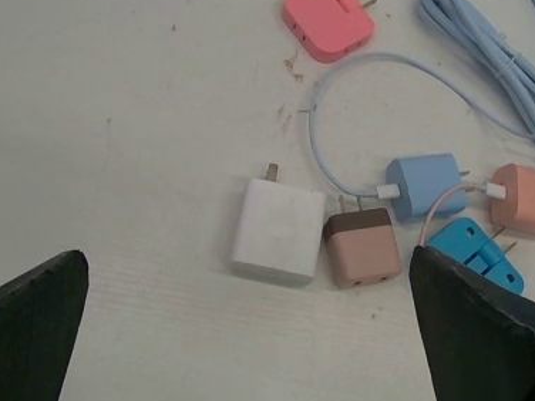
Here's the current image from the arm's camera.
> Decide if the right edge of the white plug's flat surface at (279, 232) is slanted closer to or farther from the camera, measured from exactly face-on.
farther
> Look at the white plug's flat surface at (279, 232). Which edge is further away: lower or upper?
upper
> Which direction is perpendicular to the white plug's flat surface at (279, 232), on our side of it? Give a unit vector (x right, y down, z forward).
[0.12, -0.31, -0.94]
